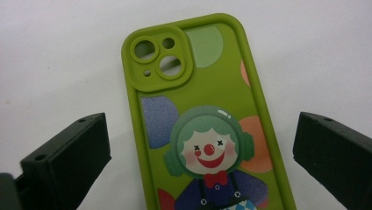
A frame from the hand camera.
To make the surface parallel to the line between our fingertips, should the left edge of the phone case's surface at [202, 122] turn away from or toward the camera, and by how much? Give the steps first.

Normal (right, down, forward): x=-0.02, y=-0.17, z=-0.98
Line between the fingertips: x=1.00, y=0.01, z=0.00
Result: Turn it 1° toward the camera

